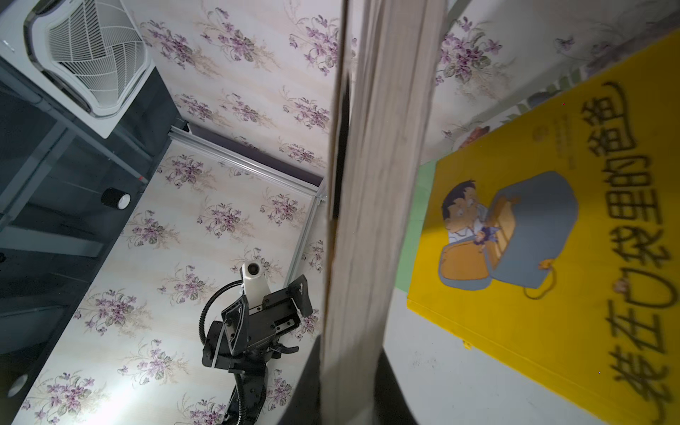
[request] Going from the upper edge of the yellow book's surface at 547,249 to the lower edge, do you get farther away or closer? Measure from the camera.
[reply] Closer
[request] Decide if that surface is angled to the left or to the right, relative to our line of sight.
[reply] Left
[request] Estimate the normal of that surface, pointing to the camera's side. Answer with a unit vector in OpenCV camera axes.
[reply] (-0.94, -0.29, -0.19)
